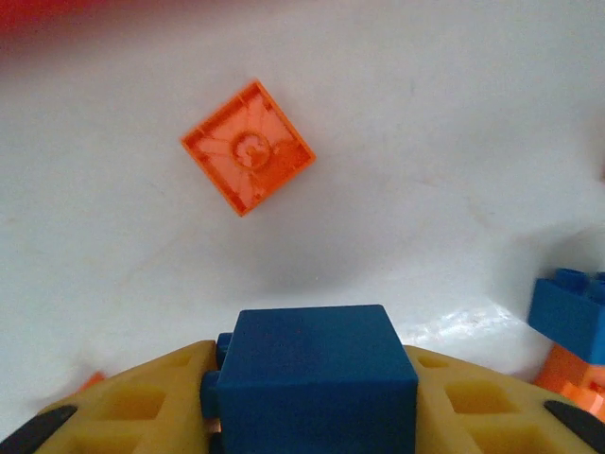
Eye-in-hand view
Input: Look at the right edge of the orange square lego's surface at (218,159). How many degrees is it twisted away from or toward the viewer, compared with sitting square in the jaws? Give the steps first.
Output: Normal (right, down, forward): (0.06, 0.10, -0.99)
Line between the fingertips: (1.00, -0.02, -0.02)
Result: away from the viewer by 4 degrees
